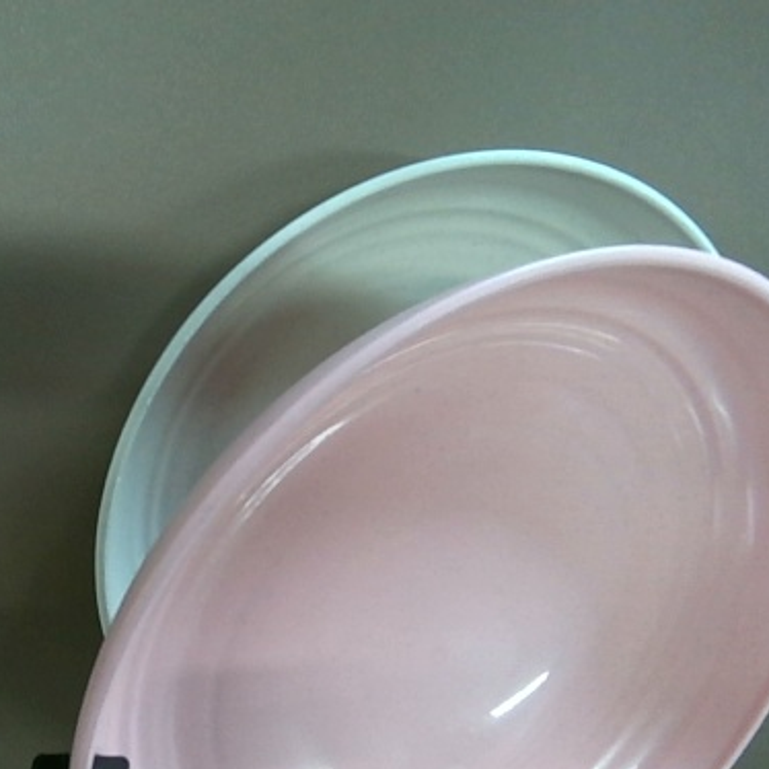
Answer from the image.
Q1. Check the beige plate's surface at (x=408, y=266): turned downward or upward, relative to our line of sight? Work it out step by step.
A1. Normal (right, down, forward): (0.52, 0.33, -0.79)
Result: down

